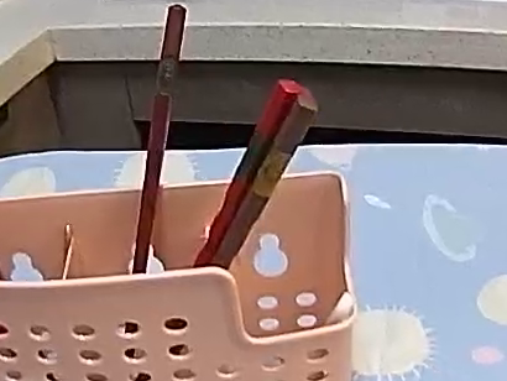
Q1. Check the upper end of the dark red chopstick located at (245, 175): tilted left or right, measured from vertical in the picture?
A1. Right.

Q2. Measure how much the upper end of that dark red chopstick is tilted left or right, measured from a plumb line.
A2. 25° right.

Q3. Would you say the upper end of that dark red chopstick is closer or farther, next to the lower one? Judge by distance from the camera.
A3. Closer.

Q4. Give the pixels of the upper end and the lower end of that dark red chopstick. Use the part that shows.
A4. (291, 81) and (199, 269)

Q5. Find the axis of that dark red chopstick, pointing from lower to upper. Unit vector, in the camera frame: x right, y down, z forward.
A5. x=0.37, y=-0.72, z=-0.59

